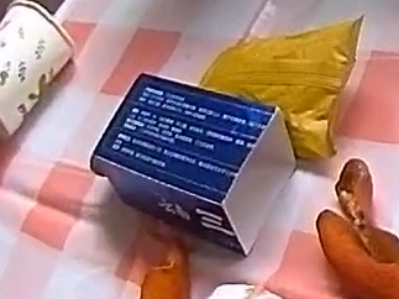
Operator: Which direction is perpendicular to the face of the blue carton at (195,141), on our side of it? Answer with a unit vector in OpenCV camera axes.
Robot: [-0.50, -0.53, -0.68]
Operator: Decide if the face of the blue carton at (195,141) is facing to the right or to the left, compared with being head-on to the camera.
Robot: to the left
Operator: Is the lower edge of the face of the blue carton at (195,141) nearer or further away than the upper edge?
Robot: nearer
